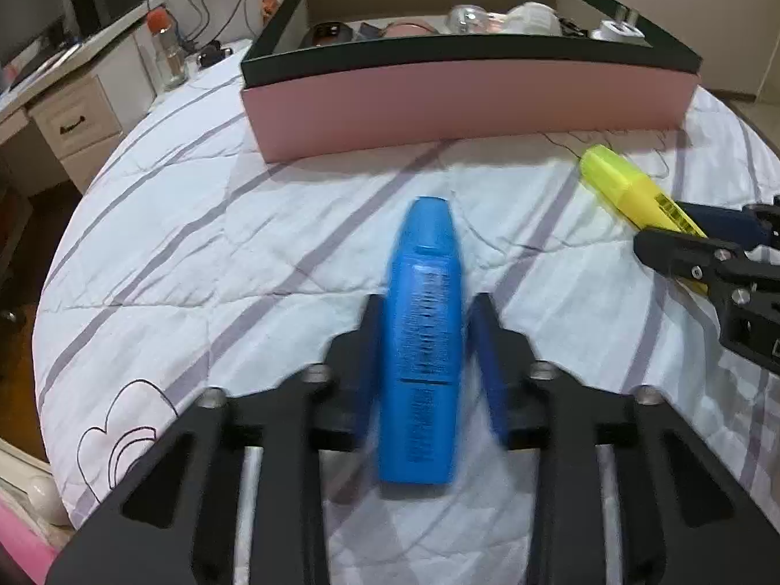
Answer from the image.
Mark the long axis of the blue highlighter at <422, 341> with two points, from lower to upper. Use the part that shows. <415, 484> and <429, 197>
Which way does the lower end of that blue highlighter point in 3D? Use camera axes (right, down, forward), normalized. (-0.09, 0.91, -0.41)
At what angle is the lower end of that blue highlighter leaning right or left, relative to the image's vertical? left by 3°
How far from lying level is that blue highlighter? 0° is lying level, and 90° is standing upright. 5°
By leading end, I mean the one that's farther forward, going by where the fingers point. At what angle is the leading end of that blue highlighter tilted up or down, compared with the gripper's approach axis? up by 38°
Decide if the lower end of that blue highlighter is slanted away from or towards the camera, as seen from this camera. towards
